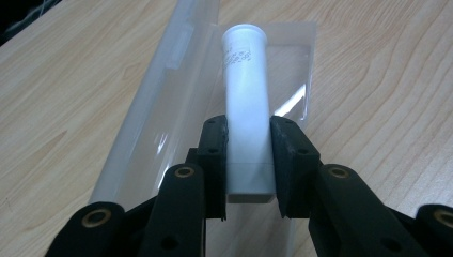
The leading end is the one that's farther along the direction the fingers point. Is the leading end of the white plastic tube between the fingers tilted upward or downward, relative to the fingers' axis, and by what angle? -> Up by 52°.
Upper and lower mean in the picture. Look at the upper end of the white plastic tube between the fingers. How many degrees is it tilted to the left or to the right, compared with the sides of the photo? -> Left by 3°.
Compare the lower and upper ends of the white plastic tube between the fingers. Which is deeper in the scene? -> Upper.
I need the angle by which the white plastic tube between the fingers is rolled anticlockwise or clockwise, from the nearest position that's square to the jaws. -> Anticlockwise by 2°.
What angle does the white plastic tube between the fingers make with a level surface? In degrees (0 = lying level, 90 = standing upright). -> 6°.
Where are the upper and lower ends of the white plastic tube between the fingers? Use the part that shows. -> (242, 24) and (252, 202)
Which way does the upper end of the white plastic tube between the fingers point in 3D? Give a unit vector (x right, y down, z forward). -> x=-0.02, y=-0.94, z=0.34
